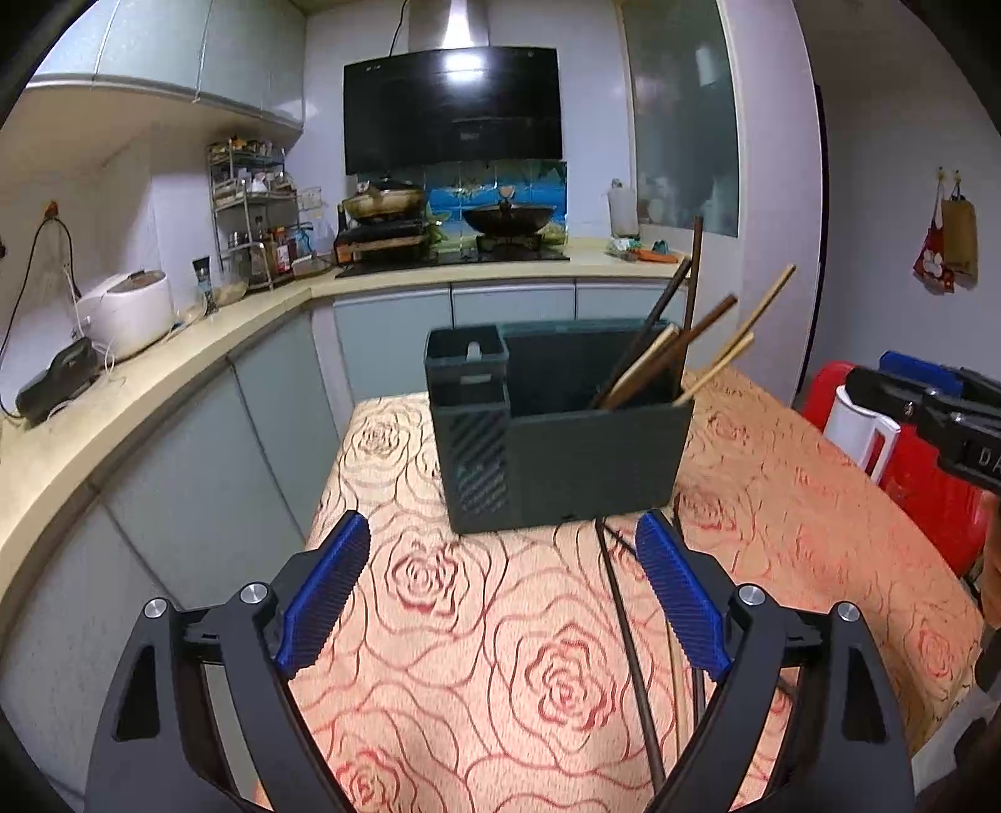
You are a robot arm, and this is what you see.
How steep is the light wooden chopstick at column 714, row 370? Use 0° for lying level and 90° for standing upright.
53°
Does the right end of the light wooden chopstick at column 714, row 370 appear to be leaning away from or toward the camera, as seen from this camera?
toward
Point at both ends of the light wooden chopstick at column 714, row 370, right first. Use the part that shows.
column 753, row 334 and column 674, row 406
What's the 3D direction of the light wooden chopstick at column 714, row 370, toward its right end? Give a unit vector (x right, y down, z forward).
x=0.51, y=-0.61, z=-0.61
